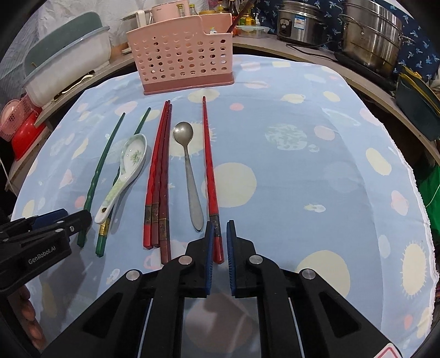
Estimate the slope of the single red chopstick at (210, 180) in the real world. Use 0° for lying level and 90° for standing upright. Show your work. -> Ends: upper (203, 96); lower (220, 264)
Axis, lower to upper (right, down, forward): x=-0.11, y=-0.80, z=0.59
Up: x=-0.10, y=-0.57, z=-0.81
Result: 1 deg
